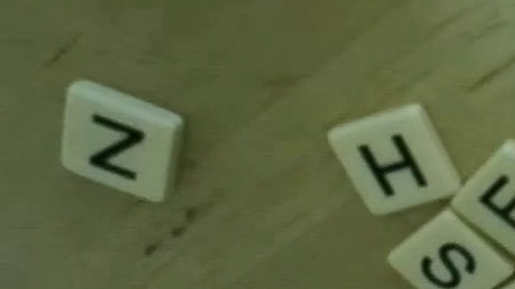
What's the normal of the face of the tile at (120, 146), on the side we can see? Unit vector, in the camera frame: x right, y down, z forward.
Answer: x=-0.44, y=0.40, z=-0.81
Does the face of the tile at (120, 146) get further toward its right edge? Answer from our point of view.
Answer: No.
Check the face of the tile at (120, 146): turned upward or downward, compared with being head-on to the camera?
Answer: Down.
